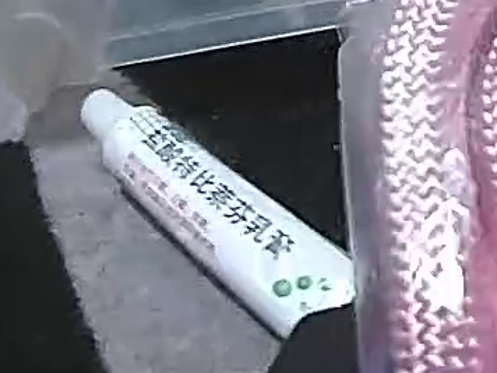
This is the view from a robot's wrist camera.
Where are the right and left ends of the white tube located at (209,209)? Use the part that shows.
(338,319) and (89,92)

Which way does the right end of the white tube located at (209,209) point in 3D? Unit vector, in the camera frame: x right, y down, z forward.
[0.64, 0.52, -0.56]

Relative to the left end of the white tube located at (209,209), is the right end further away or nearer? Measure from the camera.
Nearer.

